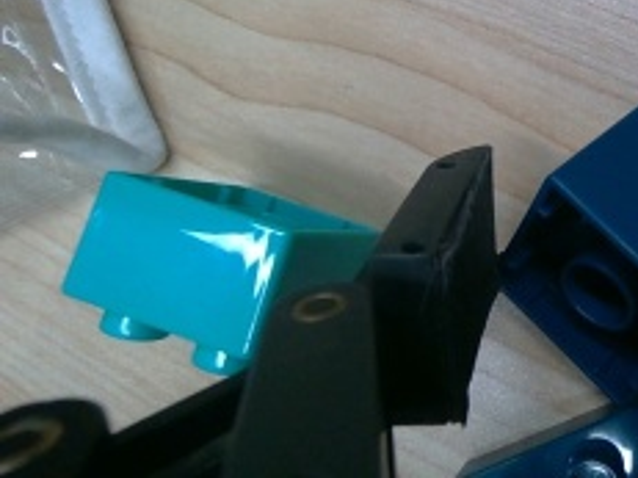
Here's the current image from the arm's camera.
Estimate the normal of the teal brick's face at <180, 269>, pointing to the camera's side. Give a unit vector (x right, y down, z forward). x=-0.47, y=0.01, z=-0.88
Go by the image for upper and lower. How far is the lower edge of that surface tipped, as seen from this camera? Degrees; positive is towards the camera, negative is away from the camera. -2
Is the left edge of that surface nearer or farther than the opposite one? Farther.
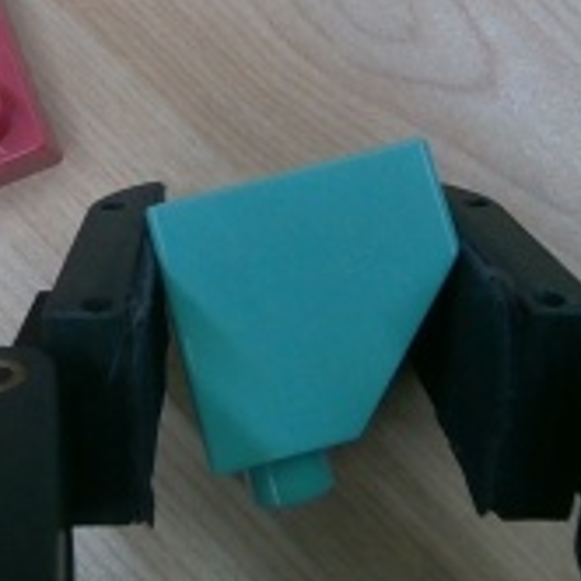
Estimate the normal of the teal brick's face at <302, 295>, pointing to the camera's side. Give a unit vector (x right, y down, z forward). x=0.14, y=-0.01, z=-0.99
